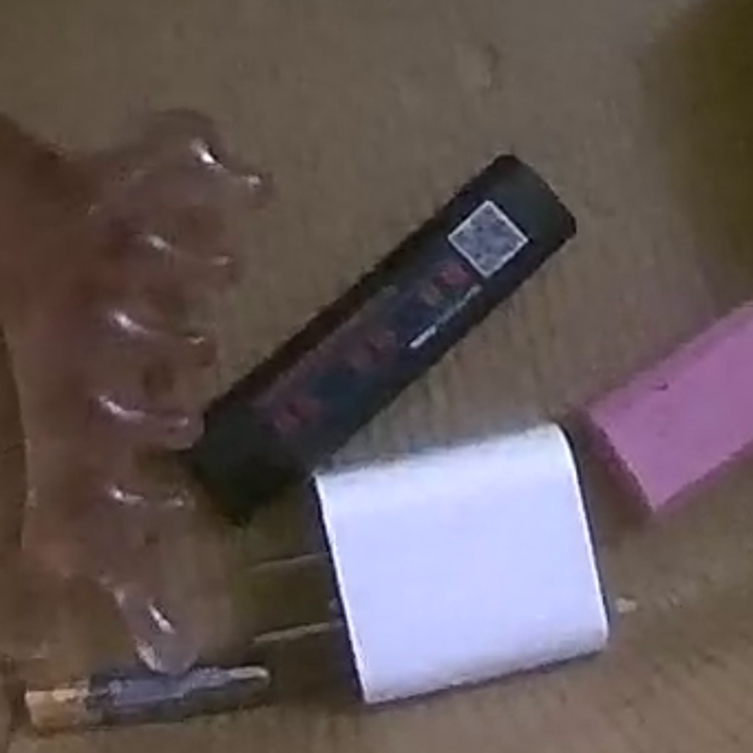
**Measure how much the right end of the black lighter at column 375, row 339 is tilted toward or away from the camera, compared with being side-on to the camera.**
Away from the camera by 4 degrees.

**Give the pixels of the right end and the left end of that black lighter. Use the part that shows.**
column 544, row 180 and column 201, row 491

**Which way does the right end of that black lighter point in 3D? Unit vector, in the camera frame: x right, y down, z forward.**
(0.73, -0.68, 0.04)

